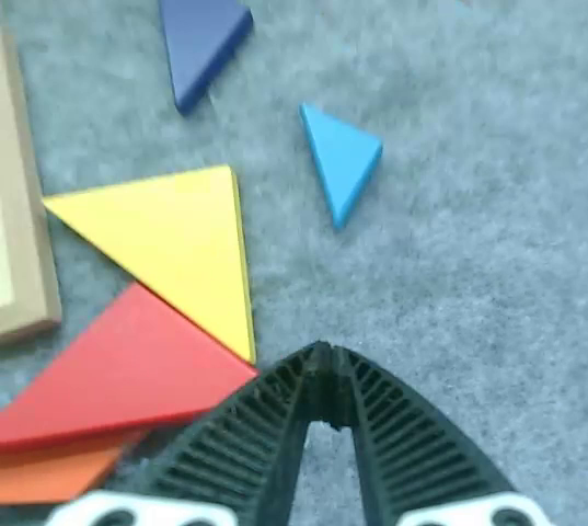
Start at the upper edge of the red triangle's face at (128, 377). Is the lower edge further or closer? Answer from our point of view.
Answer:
Closer.
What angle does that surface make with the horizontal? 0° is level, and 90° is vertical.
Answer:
12°.
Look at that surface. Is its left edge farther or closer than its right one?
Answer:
Farther.
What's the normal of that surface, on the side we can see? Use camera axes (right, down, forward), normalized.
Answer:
[-0.19, -0.43, -0.88]
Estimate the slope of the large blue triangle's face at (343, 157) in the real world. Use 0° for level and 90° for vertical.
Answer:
1°.
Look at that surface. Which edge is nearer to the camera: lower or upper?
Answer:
The lower edge.
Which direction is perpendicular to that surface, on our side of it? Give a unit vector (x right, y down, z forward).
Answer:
[-0.17, -0.23, -0.96]
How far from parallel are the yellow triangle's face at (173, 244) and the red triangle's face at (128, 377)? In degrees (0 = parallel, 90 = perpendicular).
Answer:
11°.
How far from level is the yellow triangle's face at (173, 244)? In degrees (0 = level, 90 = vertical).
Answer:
1°.
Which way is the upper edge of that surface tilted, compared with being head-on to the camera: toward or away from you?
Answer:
Away from me.
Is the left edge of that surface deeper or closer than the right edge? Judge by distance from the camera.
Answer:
Deeper.
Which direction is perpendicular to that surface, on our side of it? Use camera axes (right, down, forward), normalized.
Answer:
[-0.19, -0.25, -0.95]
